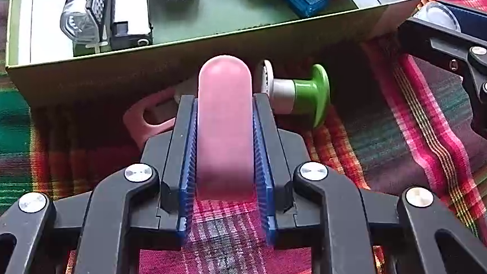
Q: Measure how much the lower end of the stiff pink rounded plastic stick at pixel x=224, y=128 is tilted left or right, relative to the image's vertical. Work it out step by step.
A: Ends: lower x=221, y=200; upper x=227, y=56
Result: Left by 2 degrees.
